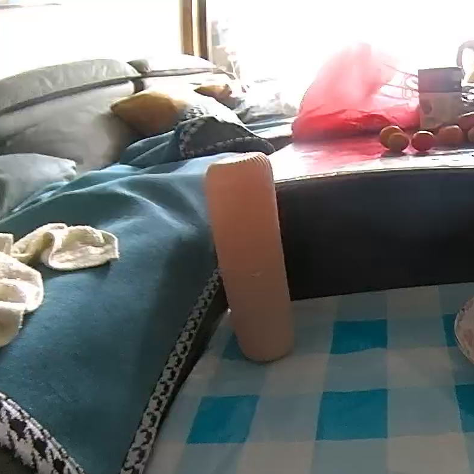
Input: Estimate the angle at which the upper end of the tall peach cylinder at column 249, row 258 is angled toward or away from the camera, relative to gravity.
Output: 0°
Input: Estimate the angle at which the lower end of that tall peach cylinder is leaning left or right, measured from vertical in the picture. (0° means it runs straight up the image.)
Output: 12° right
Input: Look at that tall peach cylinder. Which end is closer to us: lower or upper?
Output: upper
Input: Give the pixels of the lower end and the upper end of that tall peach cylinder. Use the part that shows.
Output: column 273, row 359 and column 231, row 156
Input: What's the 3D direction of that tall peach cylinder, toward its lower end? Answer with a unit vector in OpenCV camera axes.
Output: (0.22, 0.93, 0.29)
